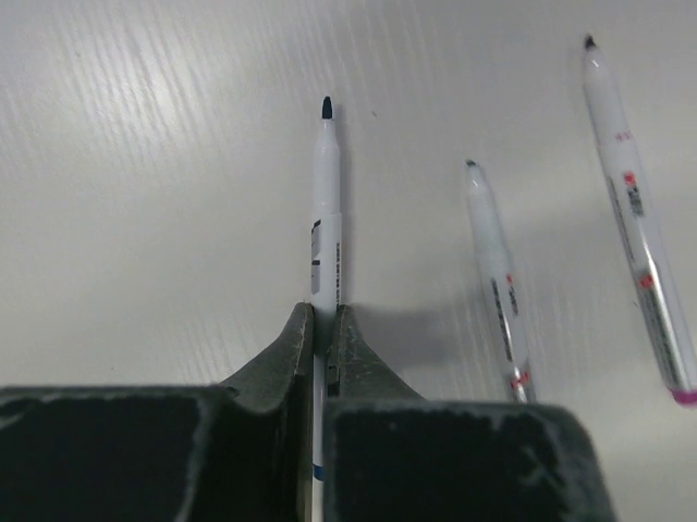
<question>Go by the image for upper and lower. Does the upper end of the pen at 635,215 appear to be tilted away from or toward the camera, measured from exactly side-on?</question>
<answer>toward</answer>
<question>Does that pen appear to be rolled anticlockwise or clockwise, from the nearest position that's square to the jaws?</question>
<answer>anticlockwise</answer>
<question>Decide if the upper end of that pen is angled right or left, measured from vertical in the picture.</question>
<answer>left</answer>
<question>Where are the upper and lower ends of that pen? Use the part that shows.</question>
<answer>584,36 and 688,403</answer>
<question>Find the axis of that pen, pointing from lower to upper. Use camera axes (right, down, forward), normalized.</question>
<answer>[-0.38, -0.91, -0.18]</answer>
